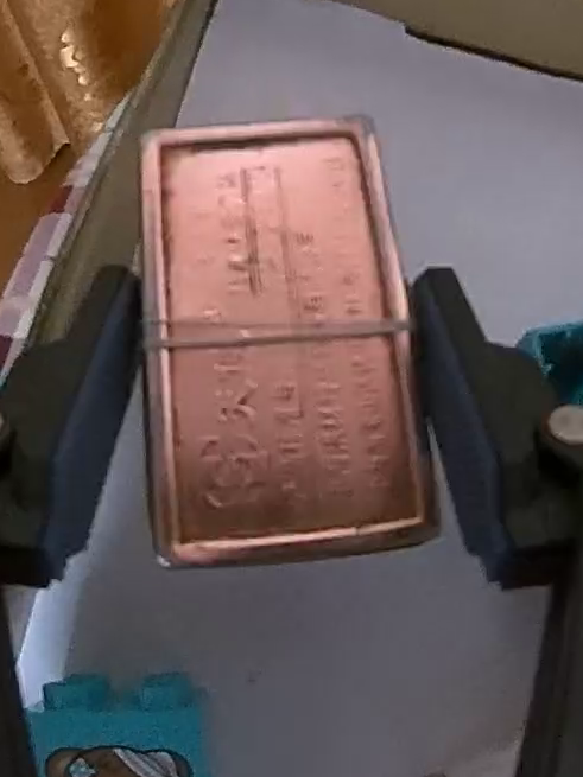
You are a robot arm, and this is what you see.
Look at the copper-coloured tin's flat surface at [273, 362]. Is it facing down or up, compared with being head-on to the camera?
Up.

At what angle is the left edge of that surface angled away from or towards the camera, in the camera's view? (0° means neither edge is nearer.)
2 degrees towards.

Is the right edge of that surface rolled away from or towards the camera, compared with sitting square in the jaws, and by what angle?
1 degree away.

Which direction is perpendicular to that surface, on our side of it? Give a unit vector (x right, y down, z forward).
[0.06, -0.21, -0.98]

